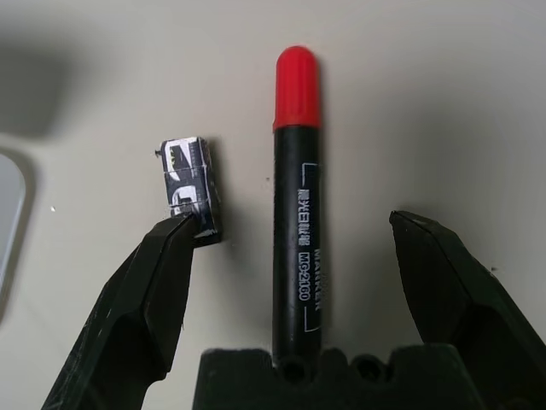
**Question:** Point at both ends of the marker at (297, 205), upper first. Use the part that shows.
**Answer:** (296, 46) and (297, 364)

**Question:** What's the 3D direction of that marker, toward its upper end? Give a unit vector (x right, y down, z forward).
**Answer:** (0.00, -1.00, 0.09)

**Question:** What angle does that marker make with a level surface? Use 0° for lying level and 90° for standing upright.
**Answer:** 3°.

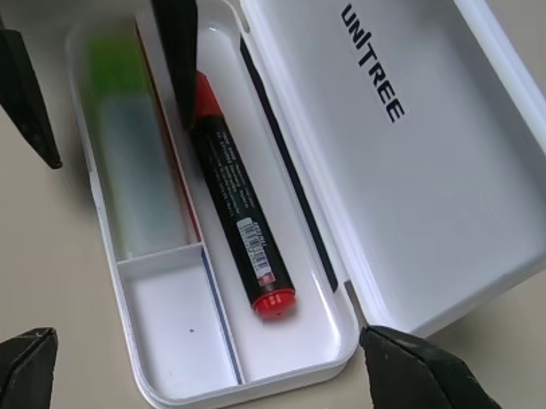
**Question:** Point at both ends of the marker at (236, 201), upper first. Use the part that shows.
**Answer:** (189, 76) and (280, 317)

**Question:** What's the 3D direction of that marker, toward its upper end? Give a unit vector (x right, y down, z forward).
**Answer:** (-0.34, -0.82, 0.46)

